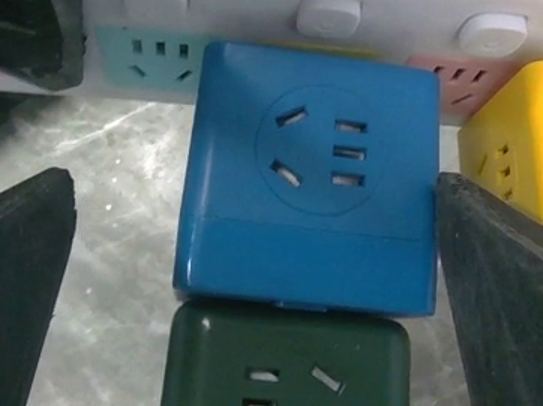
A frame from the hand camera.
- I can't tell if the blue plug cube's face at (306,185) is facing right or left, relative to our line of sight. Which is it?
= Right
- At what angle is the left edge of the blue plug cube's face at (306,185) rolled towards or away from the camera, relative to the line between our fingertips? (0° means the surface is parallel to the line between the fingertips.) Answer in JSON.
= {"direction": "towards", "degrees": 7}
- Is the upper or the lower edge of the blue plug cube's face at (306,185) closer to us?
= Lower
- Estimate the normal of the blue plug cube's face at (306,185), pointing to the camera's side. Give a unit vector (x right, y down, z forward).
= (0.12, -0.20, -0.97)
